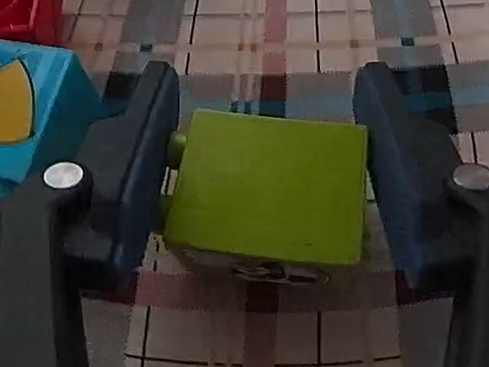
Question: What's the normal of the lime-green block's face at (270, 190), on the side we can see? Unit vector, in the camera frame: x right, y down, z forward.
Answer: [-0.07, -0.30, -0.95]

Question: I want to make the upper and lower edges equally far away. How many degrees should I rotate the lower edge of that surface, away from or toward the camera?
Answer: turn it away from the camera by 17°

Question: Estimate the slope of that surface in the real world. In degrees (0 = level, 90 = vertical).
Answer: 5°

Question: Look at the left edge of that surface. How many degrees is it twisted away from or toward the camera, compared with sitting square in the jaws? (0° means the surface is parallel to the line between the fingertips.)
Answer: away by 2°

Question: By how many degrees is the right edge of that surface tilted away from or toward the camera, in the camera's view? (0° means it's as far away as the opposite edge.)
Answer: toward by 2°

